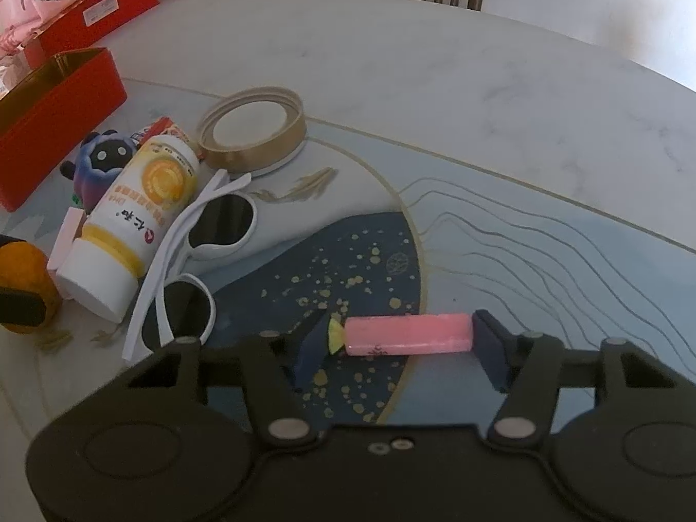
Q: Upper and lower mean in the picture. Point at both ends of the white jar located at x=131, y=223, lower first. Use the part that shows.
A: x=87, y=309 and x=184, y=141
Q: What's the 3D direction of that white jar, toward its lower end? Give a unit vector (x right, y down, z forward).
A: [-0.22, 0.83, -0.50]
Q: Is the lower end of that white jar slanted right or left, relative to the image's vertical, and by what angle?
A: 30° left
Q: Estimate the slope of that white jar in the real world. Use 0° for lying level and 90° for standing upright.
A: 2°
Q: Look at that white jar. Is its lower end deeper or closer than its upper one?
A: Closer
